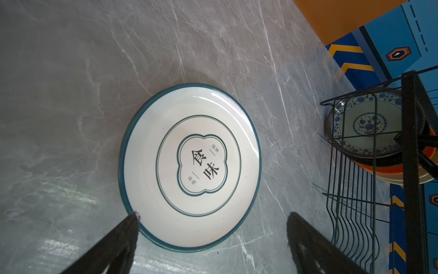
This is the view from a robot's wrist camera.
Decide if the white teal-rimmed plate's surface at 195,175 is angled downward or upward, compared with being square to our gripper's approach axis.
Upward
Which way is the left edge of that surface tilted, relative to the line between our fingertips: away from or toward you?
Toward me
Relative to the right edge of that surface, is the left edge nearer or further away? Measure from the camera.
Nearer
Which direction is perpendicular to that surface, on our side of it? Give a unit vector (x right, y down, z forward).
[0.51, -0.09, -0.85]
